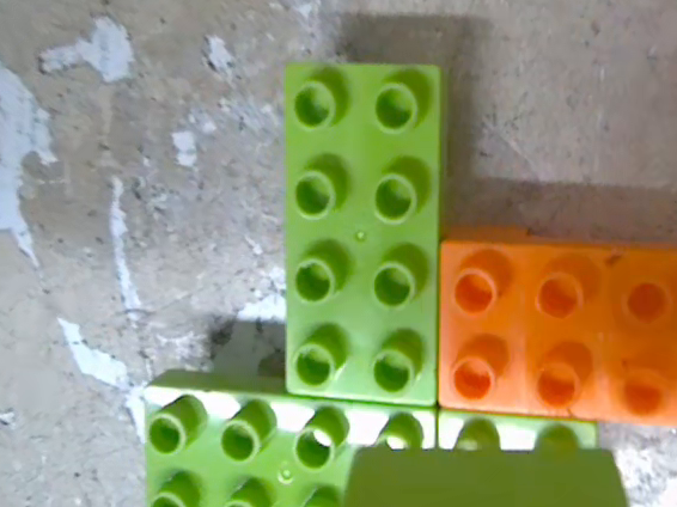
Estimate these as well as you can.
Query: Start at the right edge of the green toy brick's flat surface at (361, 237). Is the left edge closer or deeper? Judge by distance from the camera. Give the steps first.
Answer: Normal (right, down, forward): (-0.31, 0.20, -0.93)
Result: Deeper.
